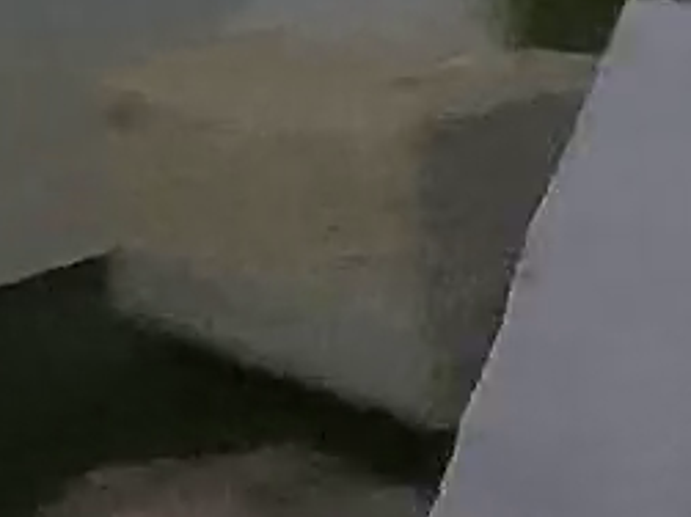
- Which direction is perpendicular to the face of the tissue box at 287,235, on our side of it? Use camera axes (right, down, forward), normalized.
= (-0.80, 0.24, -0.54)
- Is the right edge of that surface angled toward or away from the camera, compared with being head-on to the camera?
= toward
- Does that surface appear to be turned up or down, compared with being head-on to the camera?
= down
